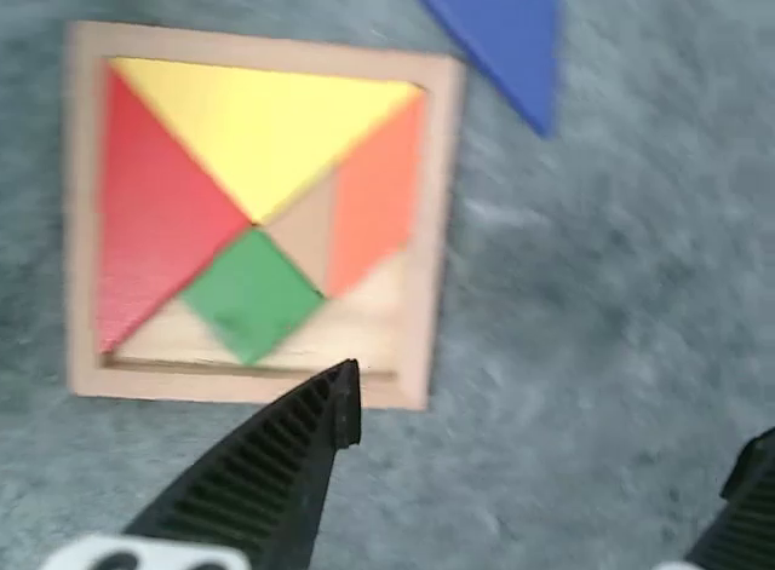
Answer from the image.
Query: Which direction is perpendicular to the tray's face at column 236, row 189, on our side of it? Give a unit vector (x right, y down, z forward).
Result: [0.03, 0.11, -0.99]
